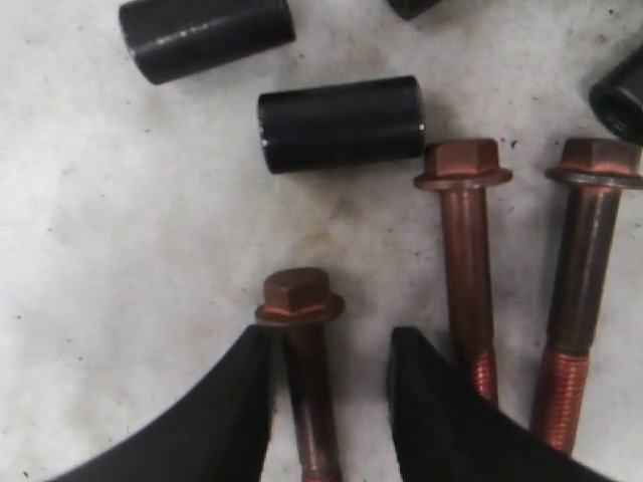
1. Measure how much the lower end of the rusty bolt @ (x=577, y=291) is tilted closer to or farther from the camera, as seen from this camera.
farther by 18 degrees
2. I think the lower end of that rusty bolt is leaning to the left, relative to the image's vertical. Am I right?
yep
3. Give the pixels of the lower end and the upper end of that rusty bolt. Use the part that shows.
(x=550, y=448) and (x=604, y=139)
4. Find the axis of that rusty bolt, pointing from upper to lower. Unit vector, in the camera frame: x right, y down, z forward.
x=-0.06, y=0.96, z=0.26
